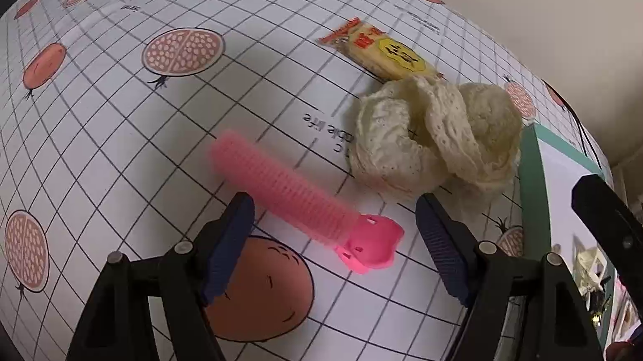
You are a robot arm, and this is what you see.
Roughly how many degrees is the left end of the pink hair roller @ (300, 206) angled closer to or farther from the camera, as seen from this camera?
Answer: 1 degree closer
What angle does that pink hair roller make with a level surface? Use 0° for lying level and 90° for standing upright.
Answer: 2 degrees
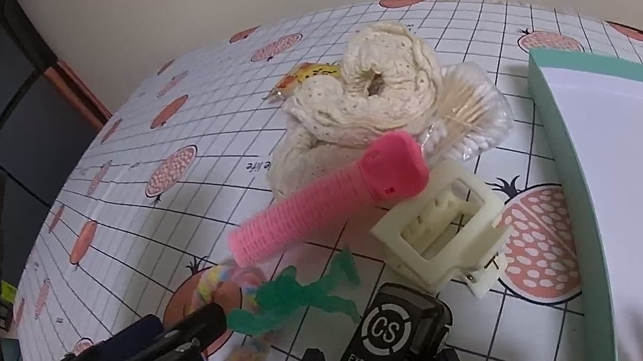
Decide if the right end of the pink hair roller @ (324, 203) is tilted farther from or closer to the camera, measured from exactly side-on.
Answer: closer
